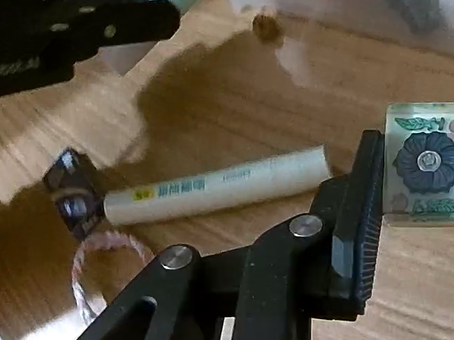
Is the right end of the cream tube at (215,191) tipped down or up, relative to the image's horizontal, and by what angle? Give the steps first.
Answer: Ends: right (328,164); left (104,213)
Result: 12 degrees up
